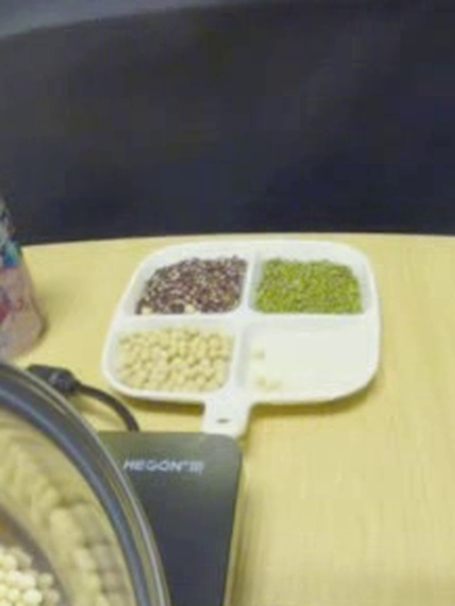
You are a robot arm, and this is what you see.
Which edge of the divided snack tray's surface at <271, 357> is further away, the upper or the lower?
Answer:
upper
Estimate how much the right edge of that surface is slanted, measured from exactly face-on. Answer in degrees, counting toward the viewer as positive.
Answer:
8
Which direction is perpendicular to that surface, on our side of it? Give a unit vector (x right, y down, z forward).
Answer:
x=-0.14, y=-0.80, z=-0.59
